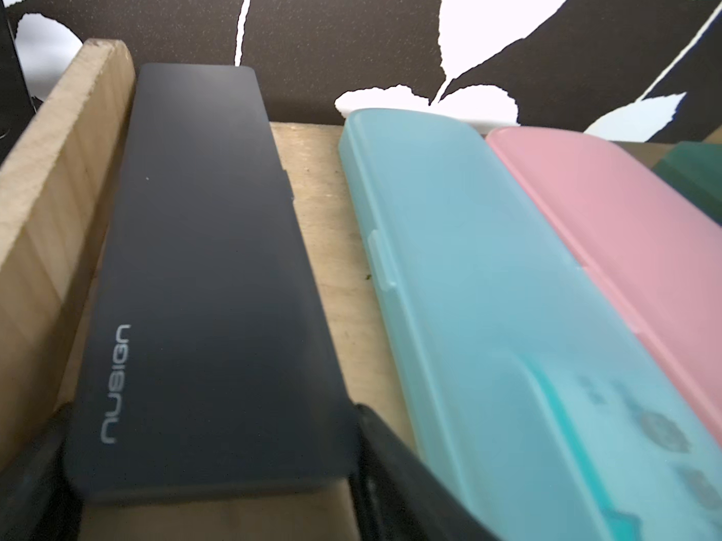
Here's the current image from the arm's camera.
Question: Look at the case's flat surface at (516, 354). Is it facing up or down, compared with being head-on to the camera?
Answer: Up.

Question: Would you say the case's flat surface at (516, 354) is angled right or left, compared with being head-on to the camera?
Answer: Right.

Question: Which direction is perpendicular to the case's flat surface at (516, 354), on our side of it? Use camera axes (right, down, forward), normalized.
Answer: x=0.29, y=-0.62, z=-0.73

